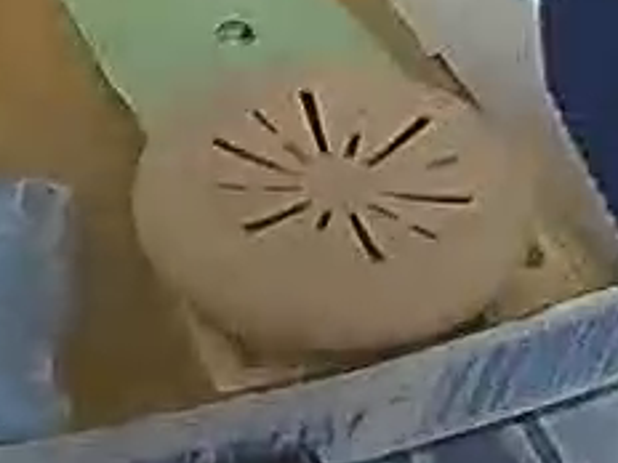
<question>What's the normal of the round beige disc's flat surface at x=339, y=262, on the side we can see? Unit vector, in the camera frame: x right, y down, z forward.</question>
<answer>(0.14, -0.71, -0.69)</answer>
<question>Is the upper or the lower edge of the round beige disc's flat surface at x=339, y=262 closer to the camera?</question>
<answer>the lower edge</answer>
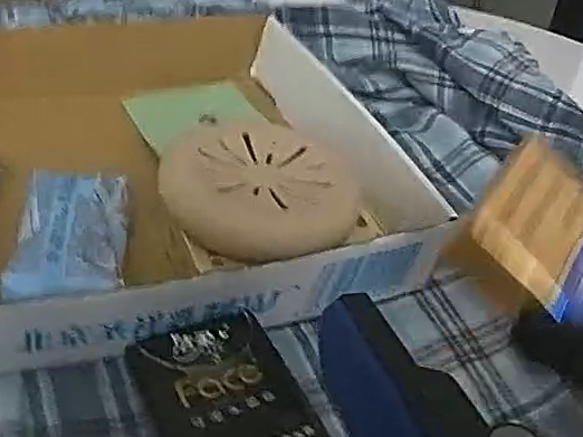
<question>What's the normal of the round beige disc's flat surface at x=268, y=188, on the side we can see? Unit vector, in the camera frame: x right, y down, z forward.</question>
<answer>(0.21, -0.76, -0.61)</answer>
